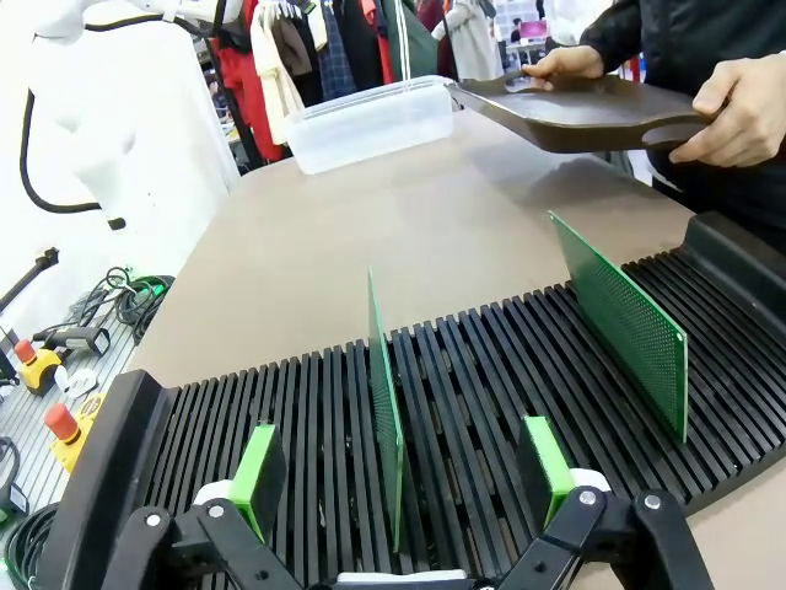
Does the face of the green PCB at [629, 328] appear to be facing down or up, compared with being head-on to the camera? Down.
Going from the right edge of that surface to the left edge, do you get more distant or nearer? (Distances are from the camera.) More distant.
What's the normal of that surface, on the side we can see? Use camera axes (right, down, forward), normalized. x=-0.87, y=0.46, z=0.15
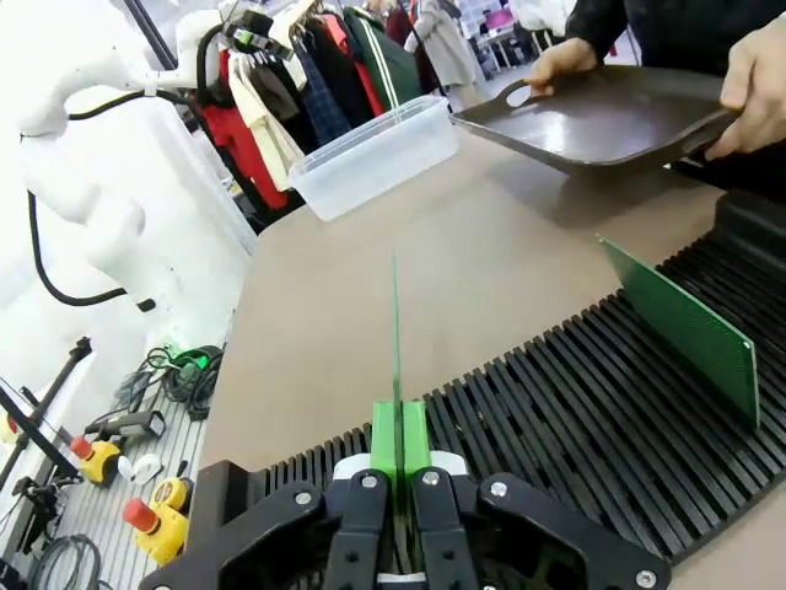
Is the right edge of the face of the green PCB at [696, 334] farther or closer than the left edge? Closer.
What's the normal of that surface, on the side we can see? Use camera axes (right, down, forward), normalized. x=-0.75, y=0.64, z=0.18
